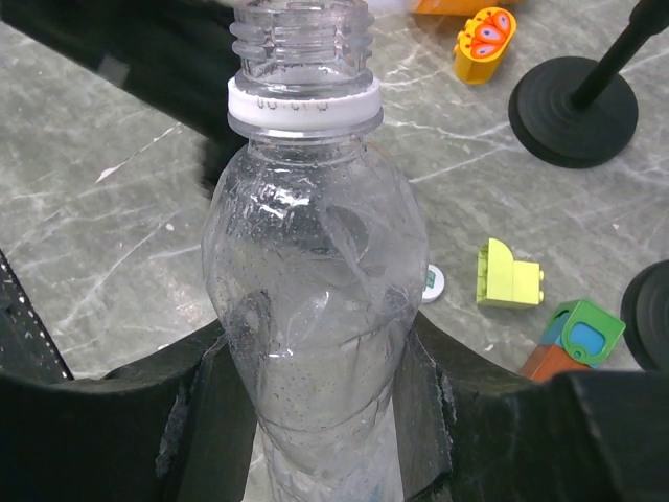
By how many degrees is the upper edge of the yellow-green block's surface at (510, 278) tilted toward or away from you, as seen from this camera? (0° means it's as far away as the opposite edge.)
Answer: 13 deg away
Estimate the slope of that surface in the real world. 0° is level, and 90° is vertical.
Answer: 1 deg
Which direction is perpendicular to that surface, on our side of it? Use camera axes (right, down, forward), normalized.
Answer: (-0.08, -0.27, -0.96)
